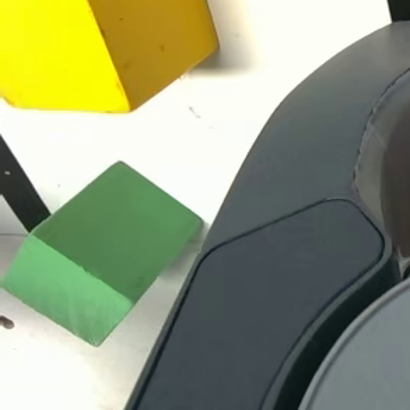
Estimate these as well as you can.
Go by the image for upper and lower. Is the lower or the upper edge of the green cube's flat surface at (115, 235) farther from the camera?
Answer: the upper edge
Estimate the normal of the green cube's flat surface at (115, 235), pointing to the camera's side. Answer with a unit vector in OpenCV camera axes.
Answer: [0.36, -0.49, -0.79]
